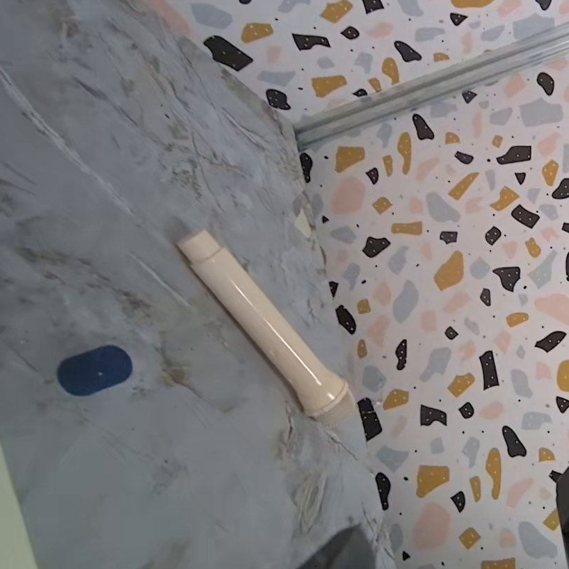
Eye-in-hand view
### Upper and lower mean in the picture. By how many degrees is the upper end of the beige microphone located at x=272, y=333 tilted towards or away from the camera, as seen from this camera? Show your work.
Ends: upper x=189, y=235; lower x=346, y=420
Axis, lower to upper (right, down, forward): [-0.56, -0.79, -0.24]
Result: towards by 18 degrees

